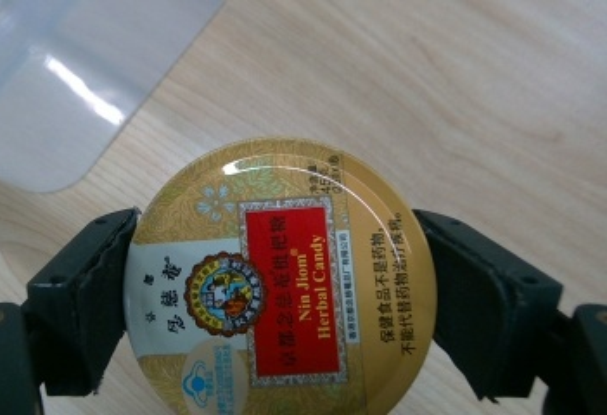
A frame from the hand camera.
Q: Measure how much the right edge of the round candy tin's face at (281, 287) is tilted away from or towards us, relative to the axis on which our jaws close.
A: 2° towards us
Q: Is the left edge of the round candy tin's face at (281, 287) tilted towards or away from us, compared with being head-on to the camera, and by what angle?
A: 4° towards us
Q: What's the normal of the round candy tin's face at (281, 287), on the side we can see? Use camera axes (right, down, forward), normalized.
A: [0.13, -0.12, -0.98]
